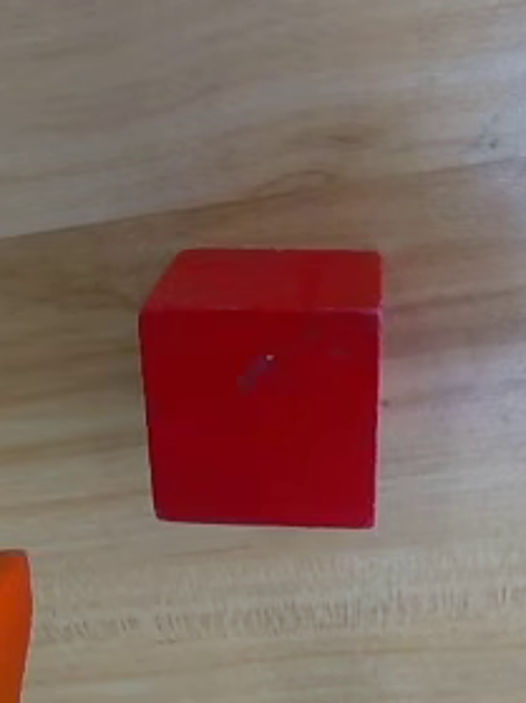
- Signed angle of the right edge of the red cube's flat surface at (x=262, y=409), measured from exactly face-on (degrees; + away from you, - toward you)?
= -8
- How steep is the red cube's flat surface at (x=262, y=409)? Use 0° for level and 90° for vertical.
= 3 deg
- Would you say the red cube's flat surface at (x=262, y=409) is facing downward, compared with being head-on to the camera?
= Yes
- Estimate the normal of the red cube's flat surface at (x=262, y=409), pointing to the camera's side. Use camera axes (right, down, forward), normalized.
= (-0.13, 0.35, -0.93)
